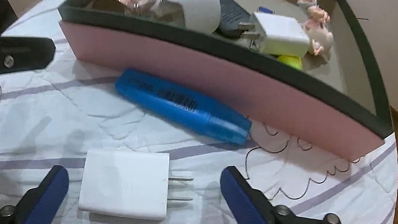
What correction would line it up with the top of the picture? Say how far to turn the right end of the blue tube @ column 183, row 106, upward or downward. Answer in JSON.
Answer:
{"turn": "up", "degrees": 24}
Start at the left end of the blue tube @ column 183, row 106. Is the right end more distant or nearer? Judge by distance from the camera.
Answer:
nearer
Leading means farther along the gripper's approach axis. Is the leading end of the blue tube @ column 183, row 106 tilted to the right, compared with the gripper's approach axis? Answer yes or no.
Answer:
no
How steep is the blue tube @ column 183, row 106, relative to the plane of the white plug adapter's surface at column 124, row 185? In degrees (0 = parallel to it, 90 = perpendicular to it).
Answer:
3 degrees
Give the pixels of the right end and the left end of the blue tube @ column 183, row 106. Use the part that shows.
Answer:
column 249, row 137 and column 117, row 78
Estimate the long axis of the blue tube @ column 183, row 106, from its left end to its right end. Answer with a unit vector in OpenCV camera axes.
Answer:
x=0.91, y=0.40, z=-0.10
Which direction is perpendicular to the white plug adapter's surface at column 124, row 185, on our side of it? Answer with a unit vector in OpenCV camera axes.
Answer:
x=0.16, y=-0.45, z=-0.88
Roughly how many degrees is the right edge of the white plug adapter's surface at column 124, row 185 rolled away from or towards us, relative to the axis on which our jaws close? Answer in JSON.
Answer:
{"direction": "towards", "degrees": 5}
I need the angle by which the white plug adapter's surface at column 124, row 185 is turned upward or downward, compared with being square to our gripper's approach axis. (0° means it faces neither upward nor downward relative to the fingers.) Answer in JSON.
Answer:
{"direction": "up", "degrees": 41}
